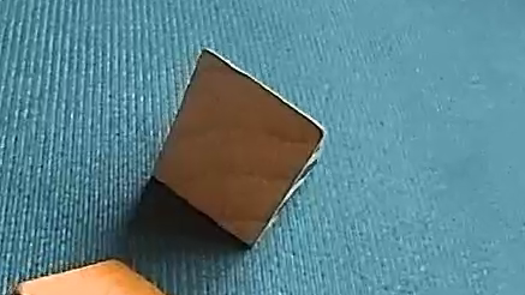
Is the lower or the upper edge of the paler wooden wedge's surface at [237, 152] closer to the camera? the upper edge
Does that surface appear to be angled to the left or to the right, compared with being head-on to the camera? to the left
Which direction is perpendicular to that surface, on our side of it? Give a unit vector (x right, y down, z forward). [-0.45, 0.50, -0.74]
